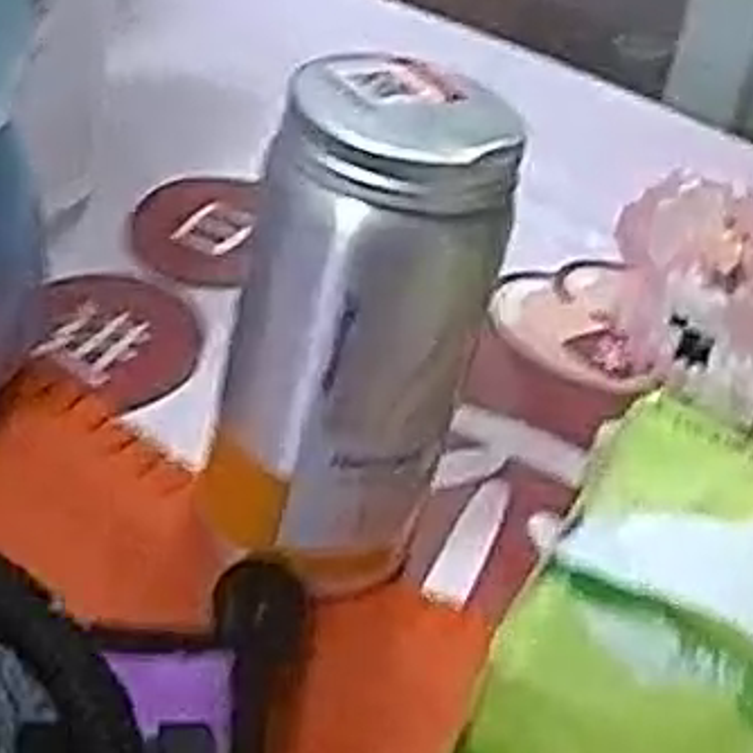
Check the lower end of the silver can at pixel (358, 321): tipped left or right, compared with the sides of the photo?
left
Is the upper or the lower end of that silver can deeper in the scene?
lower
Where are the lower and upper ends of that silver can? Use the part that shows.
(282, 580) and (429, 61)
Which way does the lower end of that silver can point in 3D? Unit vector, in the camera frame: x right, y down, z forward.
x=-0.25, y=0.83, z=0.50
